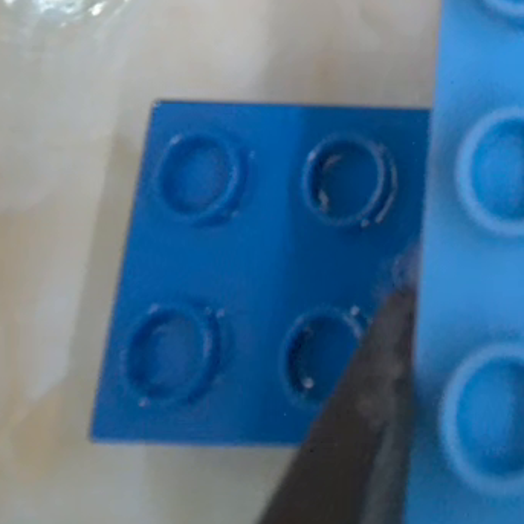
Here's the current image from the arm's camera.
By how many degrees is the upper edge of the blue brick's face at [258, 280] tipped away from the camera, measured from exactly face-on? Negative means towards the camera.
-4
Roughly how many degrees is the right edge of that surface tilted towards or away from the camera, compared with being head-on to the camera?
towards by 18°
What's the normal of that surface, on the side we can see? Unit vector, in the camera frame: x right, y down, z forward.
(-0.30, 0.06, -0.95)
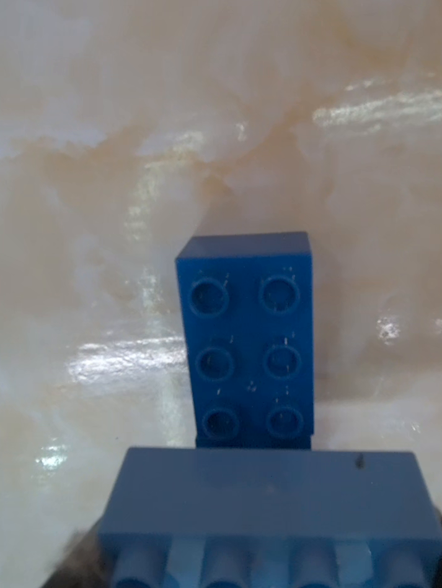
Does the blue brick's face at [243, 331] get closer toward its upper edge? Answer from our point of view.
yes
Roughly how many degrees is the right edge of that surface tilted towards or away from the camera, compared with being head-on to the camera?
towards by 4°
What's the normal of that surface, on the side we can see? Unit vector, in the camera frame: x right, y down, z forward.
(-0.12, 0.31, -0.94)
